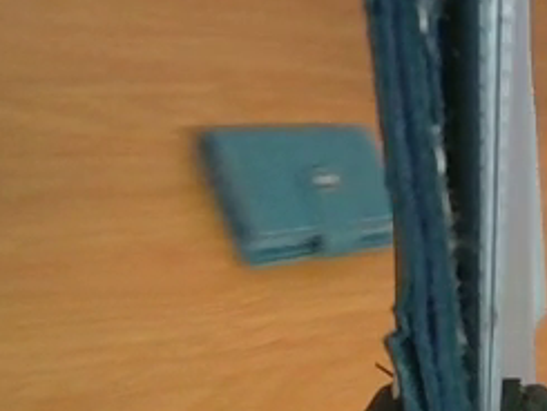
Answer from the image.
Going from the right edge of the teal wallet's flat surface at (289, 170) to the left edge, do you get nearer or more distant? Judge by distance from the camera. Nearer
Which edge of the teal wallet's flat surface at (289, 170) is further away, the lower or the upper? Upper
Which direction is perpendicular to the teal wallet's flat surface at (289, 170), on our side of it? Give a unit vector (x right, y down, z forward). x=0.40, y=-0.57, z=-0.72
